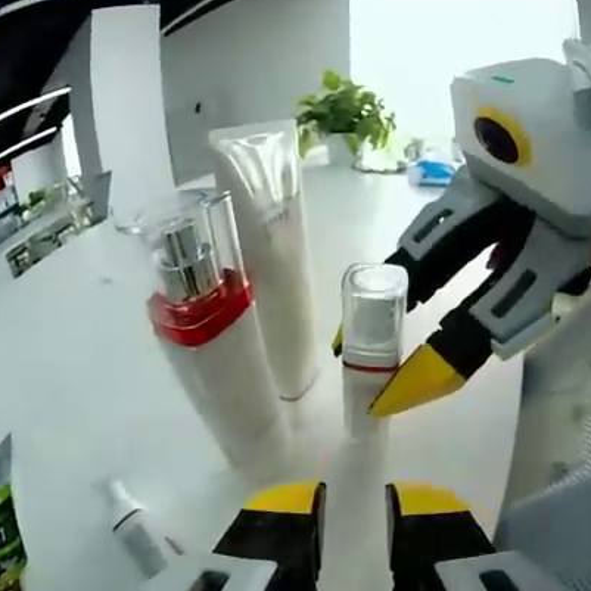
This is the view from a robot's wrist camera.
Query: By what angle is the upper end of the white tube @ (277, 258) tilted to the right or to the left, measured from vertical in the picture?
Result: 9° left
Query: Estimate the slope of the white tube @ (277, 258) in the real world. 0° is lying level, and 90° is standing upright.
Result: 85°
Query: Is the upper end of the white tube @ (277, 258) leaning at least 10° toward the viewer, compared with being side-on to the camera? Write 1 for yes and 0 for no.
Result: 1
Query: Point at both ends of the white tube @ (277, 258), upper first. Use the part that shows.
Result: (260, 120) and (302, 397)
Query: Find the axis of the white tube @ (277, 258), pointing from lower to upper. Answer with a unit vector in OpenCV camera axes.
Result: [-0.13, -0.88, -0.45]
